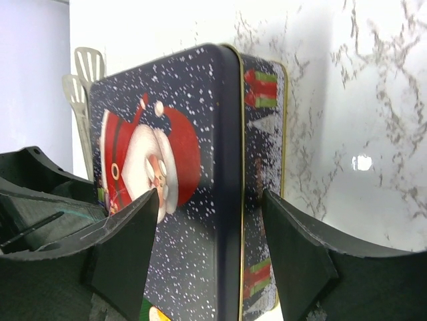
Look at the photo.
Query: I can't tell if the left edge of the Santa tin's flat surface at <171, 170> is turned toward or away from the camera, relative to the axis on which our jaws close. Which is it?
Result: Away.
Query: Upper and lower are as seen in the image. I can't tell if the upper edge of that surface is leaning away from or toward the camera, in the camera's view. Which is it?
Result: Toward.
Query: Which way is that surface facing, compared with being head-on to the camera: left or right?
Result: Left.
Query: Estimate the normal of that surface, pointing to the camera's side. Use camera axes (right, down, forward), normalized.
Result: [-0.71, 0.09, -0.70]
